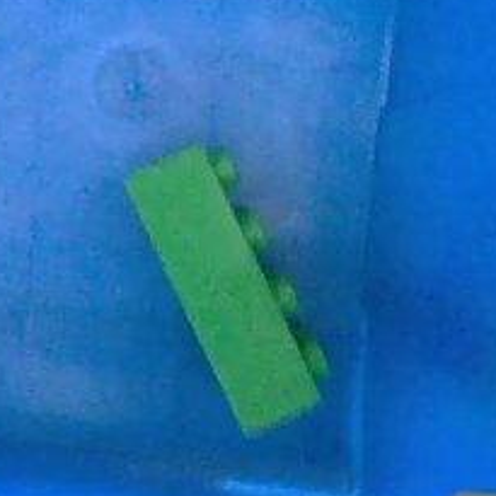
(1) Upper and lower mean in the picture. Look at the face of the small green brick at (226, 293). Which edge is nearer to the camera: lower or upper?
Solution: Upper
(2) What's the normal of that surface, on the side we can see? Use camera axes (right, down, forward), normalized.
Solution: [0.06, 0.11, -0.99]
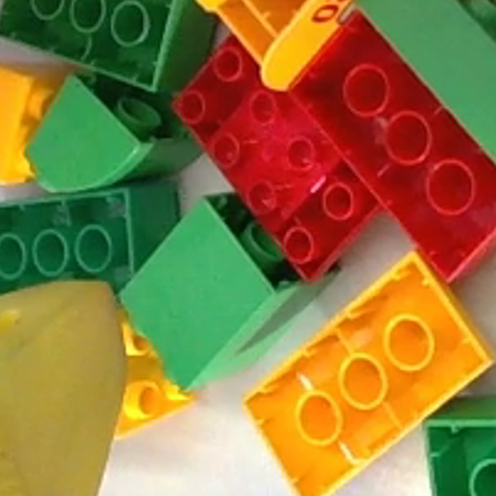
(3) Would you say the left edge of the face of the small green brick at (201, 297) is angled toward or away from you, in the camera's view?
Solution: Away
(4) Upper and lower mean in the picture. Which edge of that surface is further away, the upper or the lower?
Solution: Lower
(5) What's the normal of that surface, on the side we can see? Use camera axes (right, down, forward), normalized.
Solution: [-0.59, 0.13, -0.80]
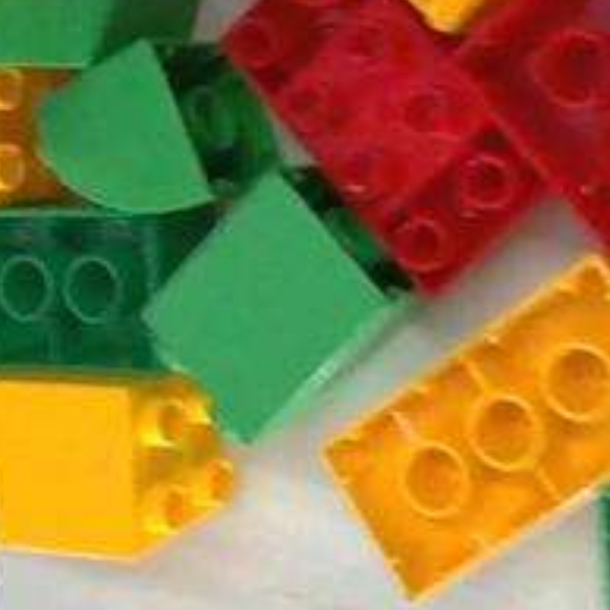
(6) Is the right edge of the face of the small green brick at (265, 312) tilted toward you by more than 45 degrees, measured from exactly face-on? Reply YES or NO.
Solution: NO
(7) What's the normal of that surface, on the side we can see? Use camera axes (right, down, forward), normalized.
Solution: [-0.46, 0.17, -0.87]
